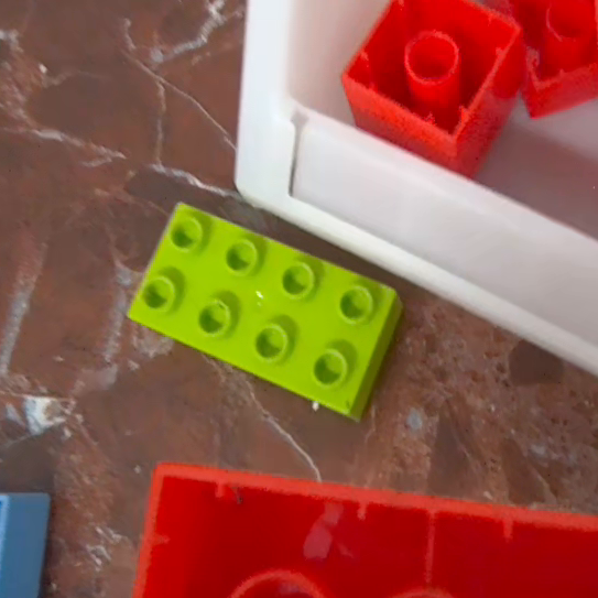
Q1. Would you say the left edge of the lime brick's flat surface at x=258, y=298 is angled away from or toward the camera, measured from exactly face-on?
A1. away

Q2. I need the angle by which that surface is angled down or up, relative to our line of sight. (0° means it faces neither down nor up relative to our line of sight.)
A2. 13° up

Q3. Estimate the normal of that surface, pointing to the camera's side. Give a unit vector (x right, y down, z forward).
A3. x=-0.23, y=-0.22, z=-0.95

